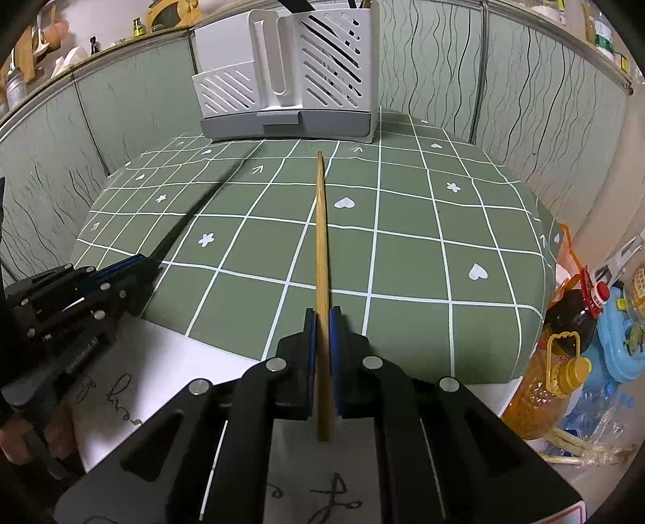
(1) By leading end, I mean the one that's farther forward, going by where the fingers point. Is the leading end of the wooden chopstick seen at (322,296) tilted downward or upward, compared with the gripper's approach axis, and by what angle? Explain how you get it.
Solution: Ends: upper (319,151); lower (324,440)
Axis, lower to upper (right, down, forward): [-0.02, -0.78, 0.62]
Fingers: [-0.01, -0.27, 0.96]
Result: 36° up
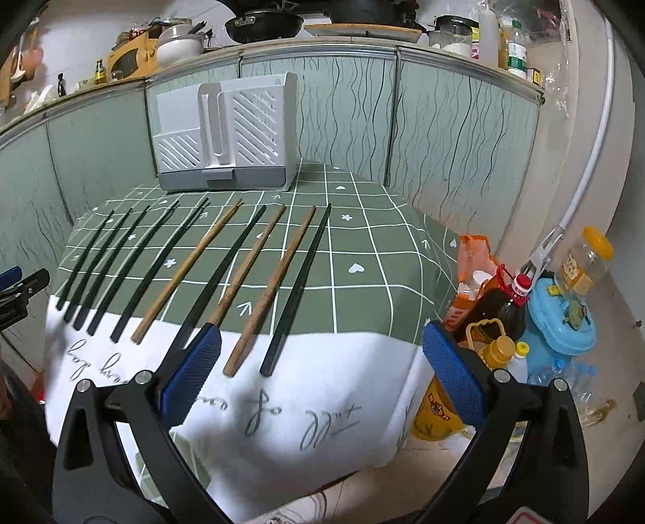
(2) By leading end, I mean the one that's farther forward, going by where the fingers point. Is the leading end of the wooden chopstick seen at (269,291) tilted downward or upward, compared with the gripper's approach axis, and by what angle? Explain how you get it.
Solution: Ends: upper (315,206); lower (227,376)
Axis, lower to upper (right, down, forward): [0.22, -0.62, 0.76]
Fingers: [-0.01, -0.27, 0.96]
Result: 24° up
